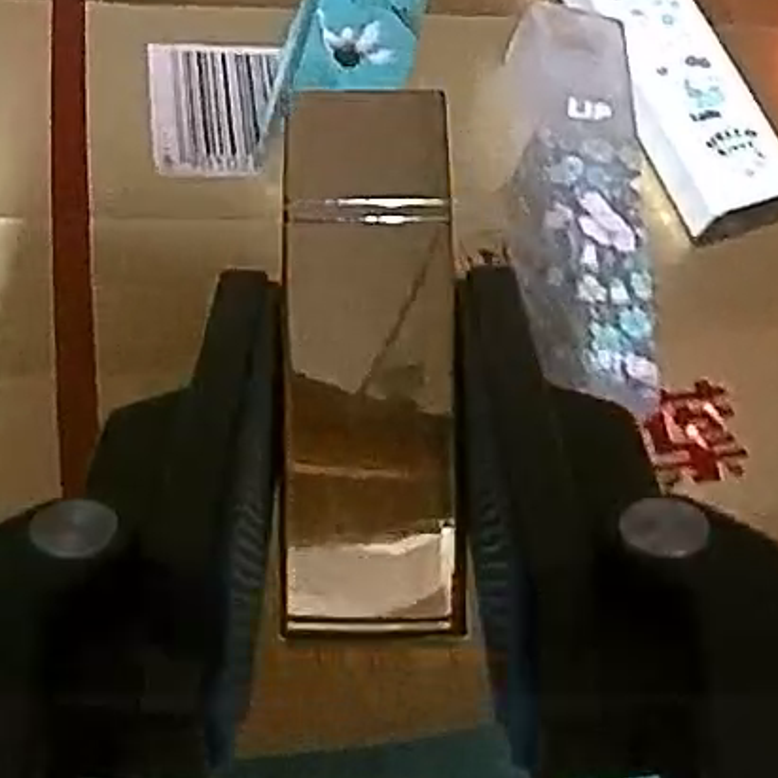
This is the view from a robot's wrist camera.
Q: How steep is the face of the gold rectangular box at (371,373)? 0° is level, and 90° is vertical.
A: 17°.
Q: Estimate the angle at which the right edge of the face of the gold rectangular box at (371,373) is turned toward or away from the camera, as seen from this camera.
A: 5° away.
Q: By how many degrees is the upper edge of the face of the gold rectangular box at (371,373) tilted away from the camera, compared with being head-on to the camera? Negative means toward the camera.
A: 13
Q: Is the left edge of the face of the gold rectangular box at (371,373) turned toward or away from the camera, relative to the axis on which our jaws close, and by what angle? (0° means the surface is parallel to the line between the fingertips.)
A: 4° toward.
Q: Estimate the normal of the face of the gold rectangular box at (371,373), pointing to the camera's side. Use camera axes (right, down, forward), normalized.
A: (0.09, -0.21, -0.97)
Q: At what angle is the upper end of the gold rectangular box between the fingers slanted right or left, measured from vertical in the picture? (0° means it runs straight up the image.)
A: 0°.
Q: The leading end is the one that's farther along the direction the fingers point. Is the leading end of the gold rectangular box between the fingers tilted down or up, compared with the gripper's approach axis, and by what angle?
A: 43° up.
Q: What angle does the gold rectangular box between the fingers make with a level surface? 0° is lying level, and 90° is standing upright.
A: 14°.
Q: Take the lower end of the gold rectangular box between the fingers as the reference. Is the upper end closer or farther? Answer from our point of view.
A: Farther.
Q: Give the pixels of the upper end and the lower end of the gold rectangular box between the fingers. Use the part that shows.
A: (368,91) and (367,635)
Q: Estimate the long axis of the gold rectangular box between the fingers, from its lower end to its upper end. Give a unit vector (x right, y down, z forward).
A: (-0.01, -0.98, 0.21)
